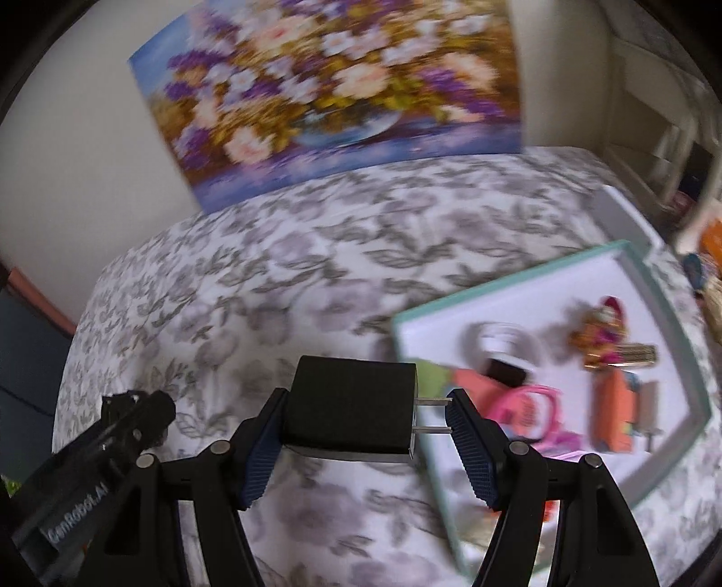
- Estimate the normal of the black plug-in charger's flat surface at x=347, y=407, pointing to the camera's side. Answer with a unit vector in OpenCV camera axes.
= (-0.09, -0.43, -0.90)
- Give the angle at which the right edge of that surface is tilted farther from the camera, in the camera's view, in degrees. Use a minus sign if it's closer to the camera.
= -8
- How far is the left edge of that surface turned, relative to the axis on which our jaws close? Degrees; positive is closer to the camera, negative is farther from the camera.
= -5
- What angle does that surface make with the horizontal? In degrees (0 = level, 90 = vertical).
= 12°.
